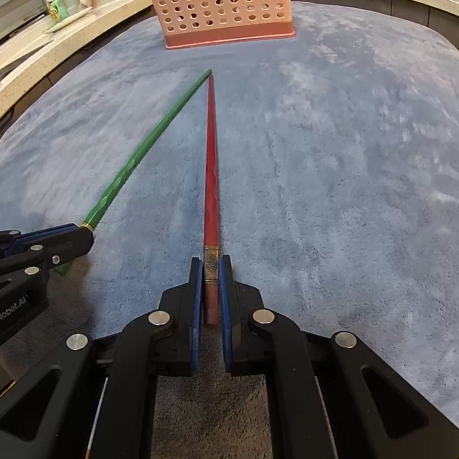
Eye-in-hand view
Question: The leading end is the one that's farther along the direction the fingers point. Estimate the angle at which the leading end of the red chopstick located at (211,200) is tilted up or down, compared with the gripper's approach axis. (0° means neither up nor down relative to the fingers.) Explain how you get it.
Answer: Ends: upper (211,74); lower (211,327)
Axis, lower to upper (right, down, forward): (-0.04, -0.82, 0.57)
Fingers: (-0.07, -0.36, 0.93)
Result: up by 34°

